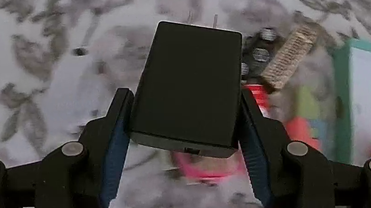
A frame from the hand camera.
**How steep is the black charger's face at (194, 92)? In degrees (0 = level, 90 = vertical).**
7°.

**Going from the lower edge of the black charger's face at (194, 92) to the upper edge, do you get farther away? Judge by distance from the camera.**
Yes.

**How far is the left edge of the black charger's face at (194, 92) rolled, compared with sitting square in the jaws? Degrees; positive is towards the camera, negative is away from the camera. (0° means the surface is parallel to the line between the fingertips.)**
0

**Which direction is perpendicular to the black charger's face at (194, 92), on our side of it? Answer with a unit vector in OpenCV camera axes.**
x=0.02, y=-0.28, z=-0.96

